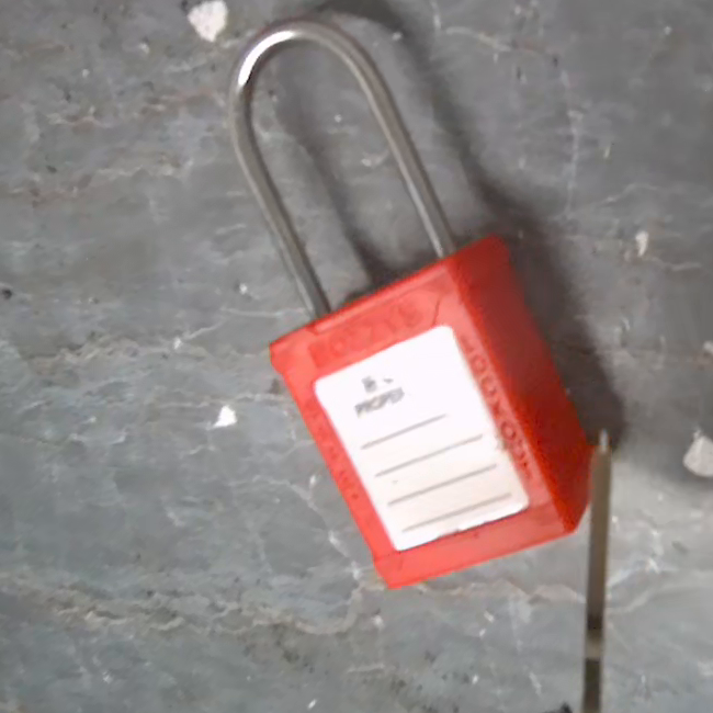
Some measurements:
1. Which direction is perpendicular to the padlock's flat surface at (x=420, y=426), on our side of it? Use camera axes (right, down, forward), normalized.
(-0.49, 0.31, -0.81)
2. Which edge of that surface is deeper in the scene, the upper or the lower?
Lower.
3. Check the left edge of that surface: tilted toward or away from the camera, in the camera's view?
Away.
